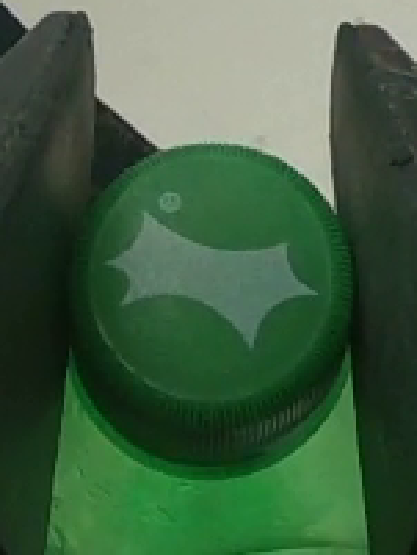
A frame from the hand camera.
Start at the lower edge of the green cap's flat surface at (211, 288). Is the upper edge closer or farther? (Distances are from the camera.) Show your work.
Normal (right, down, forward): x=-0.05, y=-0.30, z=-0.95
Result: farther
